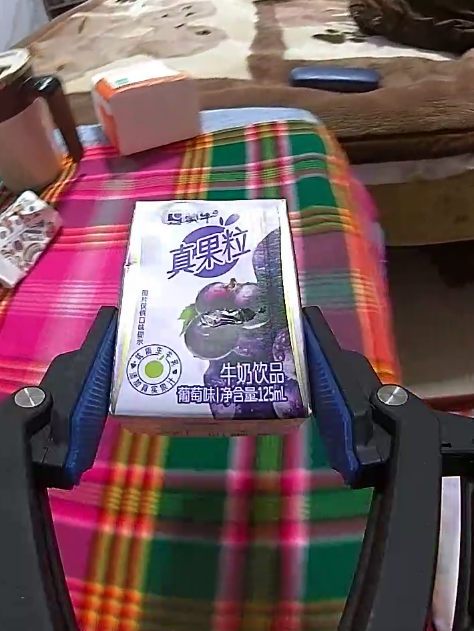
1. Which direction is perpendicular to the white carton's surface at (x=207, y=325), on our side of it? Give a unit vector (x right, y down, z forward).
(0.02, -0.43, -0.90)
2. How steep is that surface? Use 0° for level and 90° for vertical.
12°
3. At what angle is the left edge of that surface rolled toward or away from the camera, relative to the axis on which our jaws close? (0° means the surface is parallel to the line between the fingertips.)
away by 3°
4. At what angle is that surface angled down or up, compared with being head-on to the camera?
up by 24°
